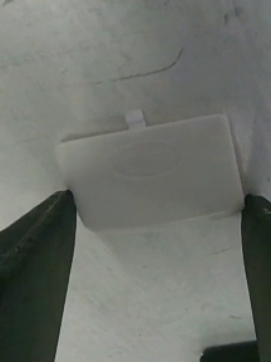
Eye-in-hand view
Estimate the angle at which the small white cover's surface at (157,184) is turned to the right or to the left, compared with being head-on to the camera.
to the left by 6 degrees
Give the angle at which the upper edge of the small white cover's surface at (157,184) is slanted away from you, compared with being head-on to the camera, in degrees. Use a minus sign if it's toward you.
-36
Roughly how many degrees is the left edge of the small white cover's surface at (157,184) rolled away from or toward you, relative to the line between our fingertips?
away from me by 4 degrees
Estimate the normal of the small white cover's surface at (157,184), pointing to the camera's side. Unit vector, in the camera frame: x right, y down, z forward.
(-0.12, 0.58, -0.81)
